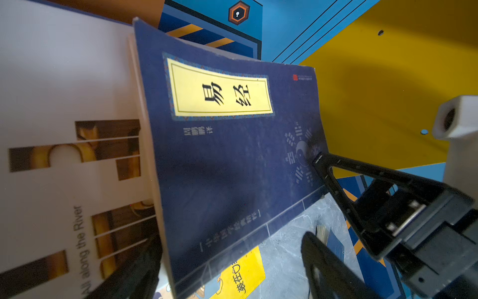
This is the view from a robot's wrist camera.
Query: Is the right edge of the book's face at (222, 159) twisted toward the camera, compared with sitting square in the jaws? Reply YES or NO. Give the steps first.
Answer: Normal (right, down, forward): x=0.62, y=-0.14, z=-0.77
Line between the fingertips: x=1.00, y=0.00, z=0.05
Result: NO
